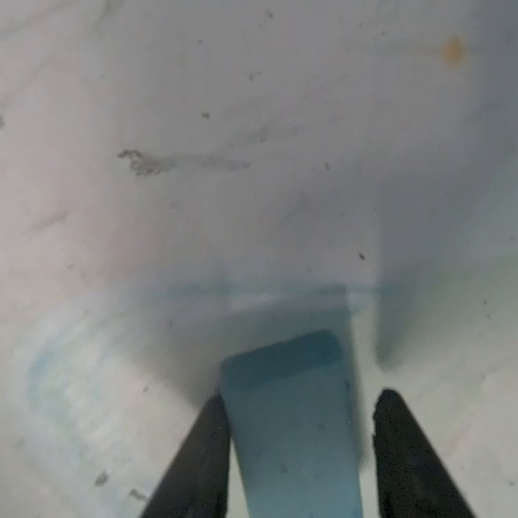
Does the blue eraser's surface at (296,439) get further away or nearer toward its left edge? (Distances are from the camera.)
nearer

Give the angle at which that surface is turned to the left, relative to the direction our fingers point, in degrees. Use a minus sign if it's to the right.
-12

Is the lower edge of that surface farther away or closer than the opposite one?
farther away

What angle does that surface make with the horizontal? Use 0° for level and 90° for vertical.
12°

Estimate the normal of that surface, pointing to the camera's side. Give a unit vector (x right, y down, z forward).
[0.10, 0.31, -0.95]

